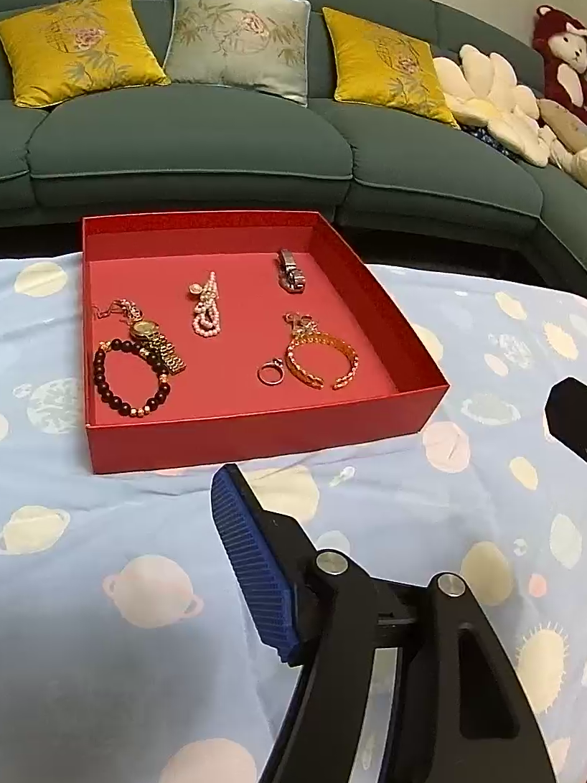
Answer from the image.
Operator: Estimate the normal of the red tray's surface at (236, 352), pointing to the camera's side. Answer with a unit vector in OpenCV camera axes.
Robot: [0.25, -0.65, -0.72]
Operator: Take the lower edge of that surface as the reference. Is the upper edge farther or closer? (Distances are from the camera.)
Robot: Farther.
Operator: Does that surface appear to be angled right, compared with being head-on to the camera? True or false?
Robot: True.
